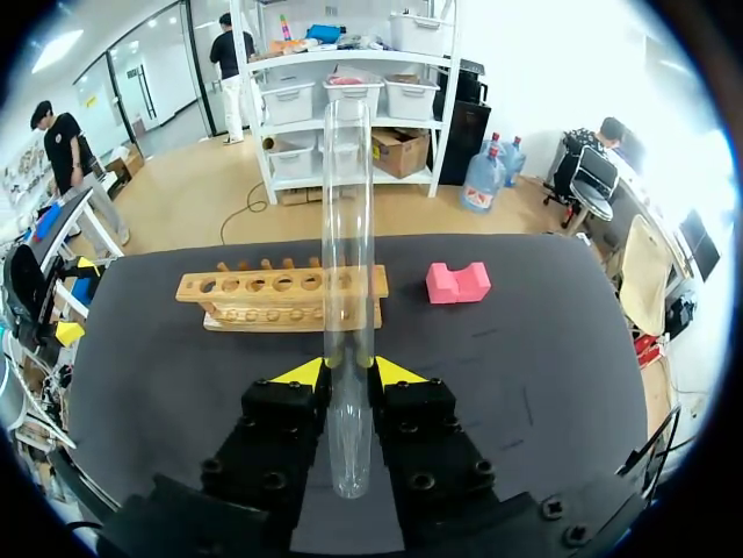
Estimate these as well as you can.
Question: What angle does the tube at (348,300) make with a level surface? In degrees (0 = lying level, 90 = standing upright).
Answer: 32 degrees

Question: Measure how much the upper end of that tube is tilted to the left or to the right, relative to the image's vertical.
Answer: 0 degrees

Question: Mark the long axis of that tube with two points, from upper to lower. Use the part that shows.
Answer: (351,99) and (348,498)

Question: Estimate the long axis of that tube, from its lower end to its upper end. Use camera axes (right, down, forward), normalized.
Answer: x=0.00, y=-1.00, z=0.05

